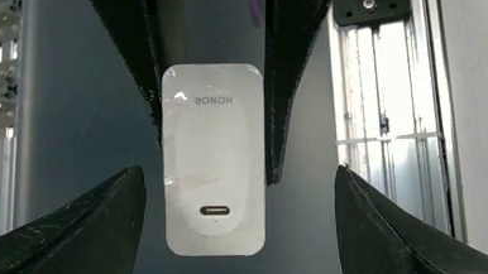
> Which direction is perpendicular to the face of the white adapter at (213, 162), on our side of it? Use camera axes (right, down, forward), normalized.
(-0.01, 0.08, -1.00)
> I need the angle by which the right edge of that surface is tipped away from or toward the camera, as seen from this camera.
4° toward
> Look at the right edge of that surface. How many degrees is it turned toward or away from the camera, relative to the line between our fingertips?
1° away
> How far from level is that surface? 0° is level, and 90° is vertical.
28°
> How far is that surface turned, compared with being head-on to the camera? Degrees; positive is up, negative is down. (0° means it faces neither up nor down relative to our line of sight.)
-8
